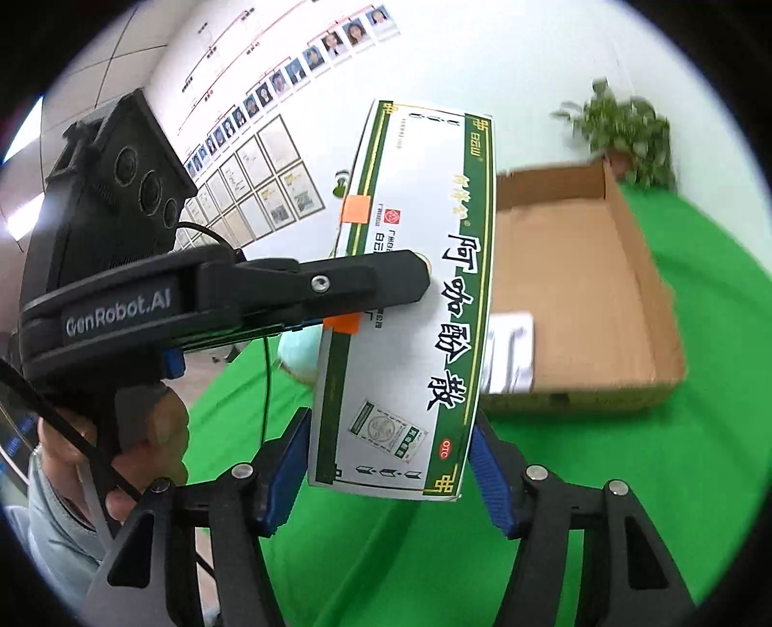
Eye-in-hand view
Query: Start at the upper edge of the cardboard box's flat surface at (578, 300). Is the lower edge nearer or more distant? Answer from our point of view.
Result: Nearer
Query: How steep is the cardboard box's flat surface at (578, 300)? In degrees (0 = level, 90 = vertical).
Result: 17 deg
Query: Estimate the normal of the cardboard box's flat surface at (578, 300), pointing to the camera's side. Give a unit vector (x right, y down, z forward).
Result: [-0.49, -0.57, -0.66]
